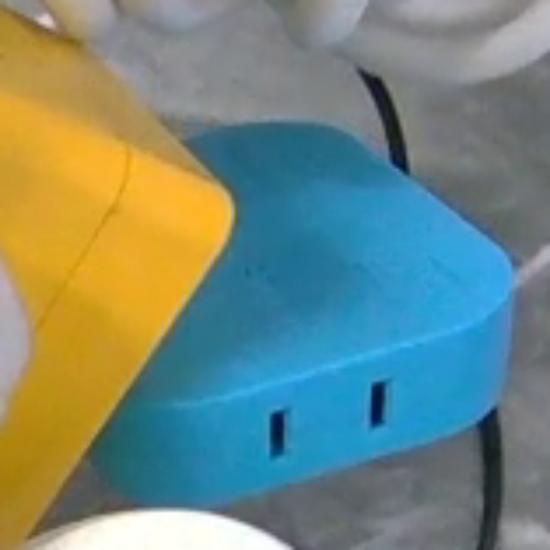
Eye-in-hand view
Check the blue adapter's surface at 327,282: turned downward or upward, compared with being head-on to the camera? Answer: up
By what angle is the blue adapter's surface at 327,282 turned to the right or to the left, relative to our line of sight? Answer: 4 degrees right
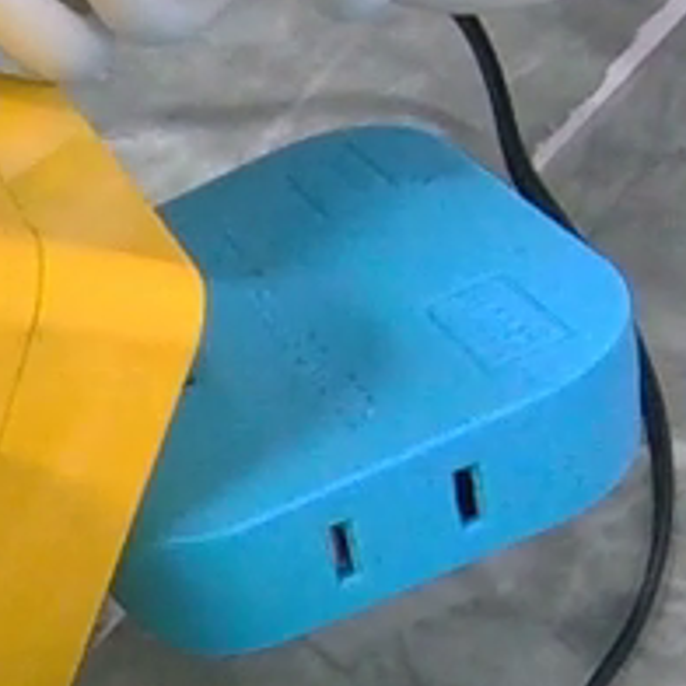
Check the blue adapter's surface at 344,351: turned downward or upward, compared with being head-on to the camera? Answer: up
